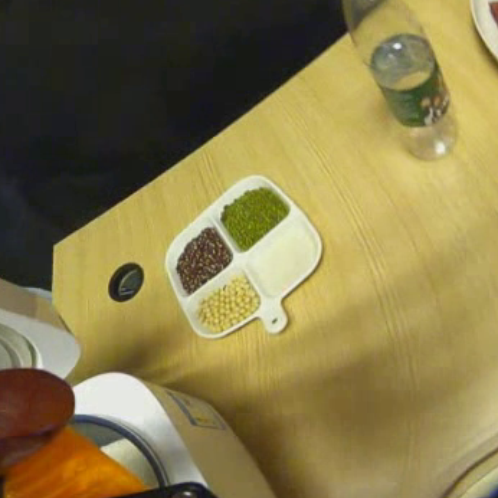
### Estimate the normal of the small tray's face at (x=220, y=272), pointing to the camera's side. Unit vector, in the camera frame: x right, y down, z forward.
x=-0.49, y=-0.38, z=-0.79

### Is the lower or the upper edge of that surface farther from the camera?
upper

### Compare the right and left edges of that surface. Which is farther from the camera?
left

